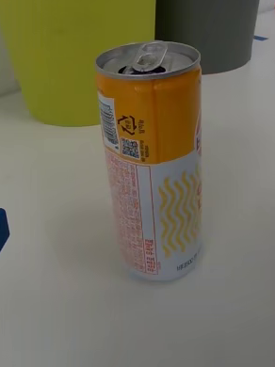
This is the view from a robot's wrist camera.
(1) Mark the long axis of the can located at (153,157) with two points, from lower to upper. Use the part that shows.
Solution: (159,280) and (148,42)
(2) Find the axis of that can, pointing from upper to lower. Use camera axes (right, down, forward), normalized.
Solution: x=0.06, y=0.80, z=0.60
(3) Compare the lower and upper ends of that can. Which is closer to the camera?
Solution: the upper end
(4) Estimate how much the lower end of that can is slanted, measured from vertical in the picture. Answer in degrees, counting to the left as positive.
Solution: -3
